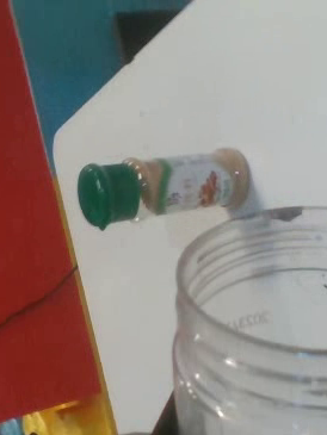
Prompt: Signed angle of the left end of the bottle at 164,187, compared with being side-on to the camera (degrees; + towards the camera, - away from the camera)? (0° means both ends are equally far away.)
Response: 29

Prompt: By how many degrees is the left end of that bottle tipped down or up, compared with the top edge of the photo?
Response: Down by 8 deg.

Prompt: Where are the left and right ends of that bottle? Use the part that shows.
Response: 79,198 and 249,175

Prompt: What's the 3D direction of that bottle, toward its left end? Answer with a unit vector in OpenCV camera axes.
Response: x=-0.87, y=0.14, z=-0.48

